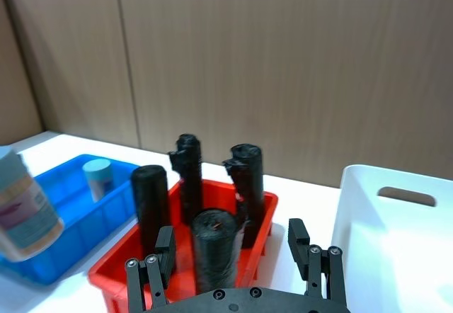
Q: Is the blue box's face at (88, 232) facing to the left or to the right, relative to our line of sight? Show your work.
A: Normal (right, down, forward): x=0.92, y=0.24, z=-0.30
Result: to the right
